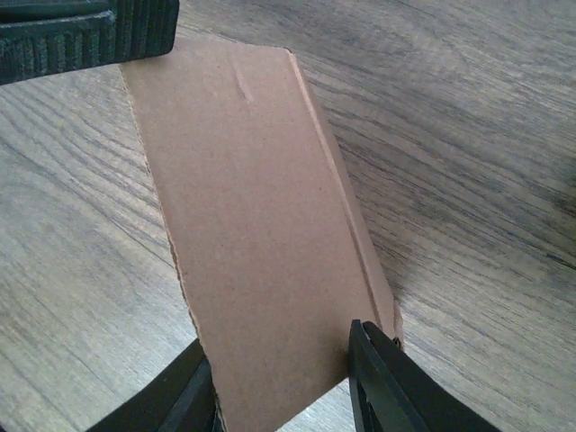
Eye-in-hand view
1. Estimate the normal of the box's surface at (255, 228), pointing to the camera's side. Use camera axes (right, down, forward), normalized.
(0.52, -0.32, -0.80)
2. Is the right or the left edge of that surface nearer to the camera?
Left
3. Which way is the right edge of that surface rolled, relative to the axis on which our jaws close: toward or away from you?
Away
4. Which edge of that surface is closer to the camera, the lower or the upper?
Lower
